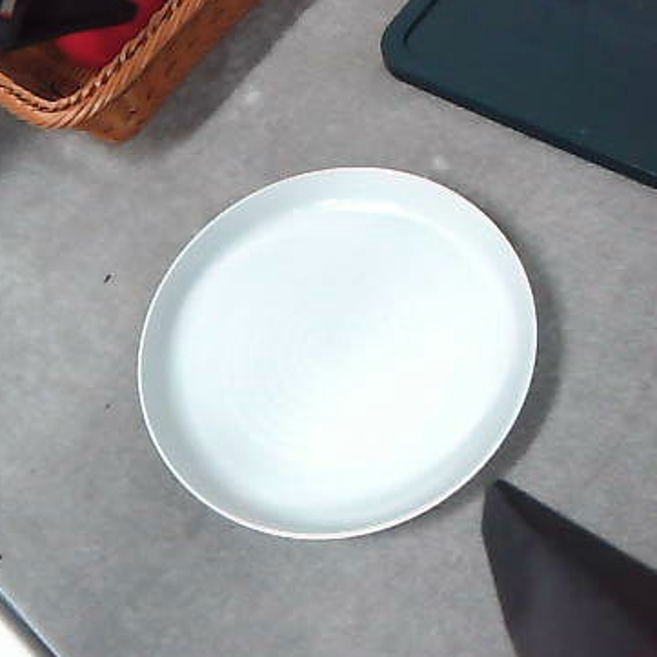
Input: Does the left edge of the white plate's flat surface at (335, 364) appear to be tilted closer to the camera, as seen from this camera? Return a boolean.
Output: false
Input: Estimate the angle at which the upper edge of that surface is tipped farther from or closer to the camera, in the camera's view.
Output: farther from the camera by 22 degrees
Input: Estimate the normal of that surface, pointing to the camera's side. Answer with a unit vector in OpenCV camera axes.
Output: x=-0.23, y=-0.41, z=-0.88
